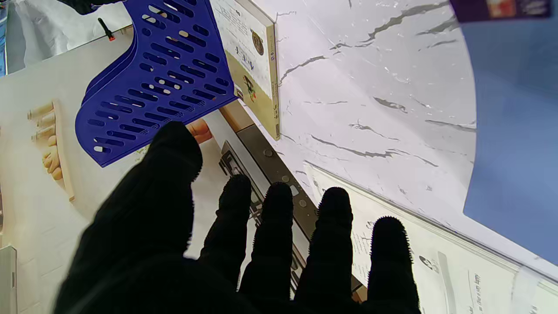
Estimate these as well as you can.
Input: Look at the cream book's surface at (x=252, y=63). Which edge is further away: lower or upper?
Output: the lower edge
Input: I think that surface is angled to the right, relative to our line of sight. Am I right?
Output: no
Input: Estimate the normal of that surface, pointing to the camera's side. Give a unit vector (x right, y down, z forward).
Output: x=-0.83, y=0.50, z=-0.24
